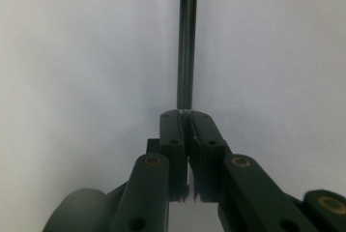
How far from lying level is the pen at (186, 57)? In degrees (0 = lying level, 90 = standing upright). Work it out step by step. Ends: lower (184, 108); upper (188, 0)
Axis, upper to lower (right, down, forward): (-0.02, 0.97, 0.23)
Up: (-0.05, 0.14, -0.99)
Result: 5°.
